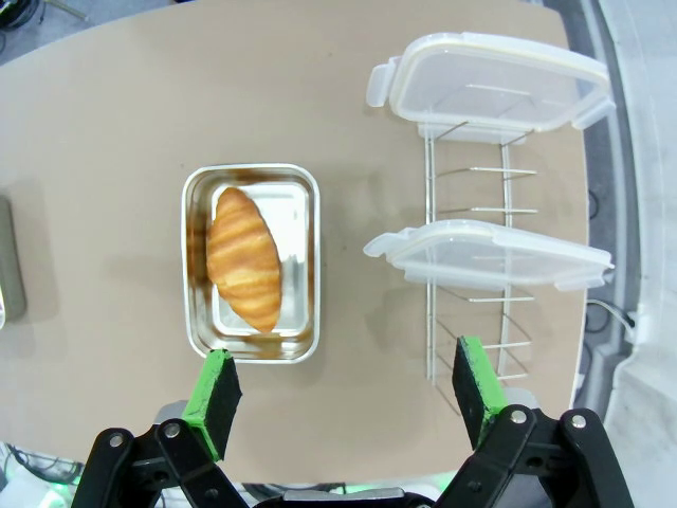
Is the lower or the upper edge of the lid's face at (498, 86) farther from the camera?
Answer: the lower edge
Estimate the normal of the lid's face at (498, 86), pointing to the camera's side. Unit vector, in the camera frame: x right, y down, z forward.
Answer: (0.01, 1.00, -0.05)
